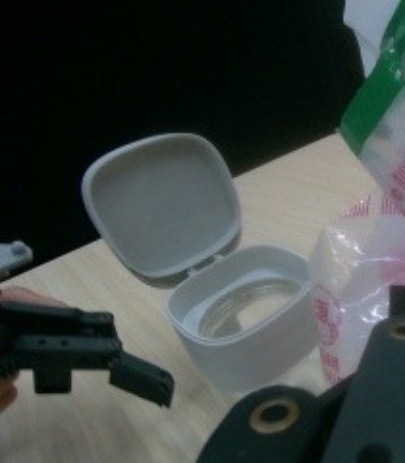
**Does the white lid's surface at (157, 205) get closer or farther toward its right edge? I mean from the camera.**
Farther

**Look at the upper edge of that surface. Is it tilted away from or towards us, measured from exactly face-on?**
Towards

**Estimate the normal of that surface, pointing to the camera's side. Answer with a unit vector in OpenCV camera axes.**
x=0.47, y=0.25, z=-0.85

